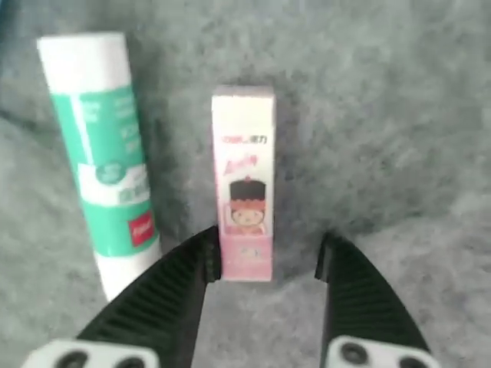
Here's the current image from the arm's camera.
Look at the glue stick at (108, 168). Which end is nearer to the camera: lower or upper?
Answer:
the upper end
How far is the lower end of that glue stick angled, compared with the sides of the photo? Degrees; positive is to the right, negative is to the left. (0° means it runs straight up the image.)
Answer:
14
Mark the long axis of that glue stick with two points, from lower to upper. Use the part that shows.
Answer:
(139, 290) and (74, 34)
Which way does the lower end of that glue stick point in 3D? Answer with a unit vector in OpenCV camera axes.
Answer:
x=0.08, y=0.91, z=0.40
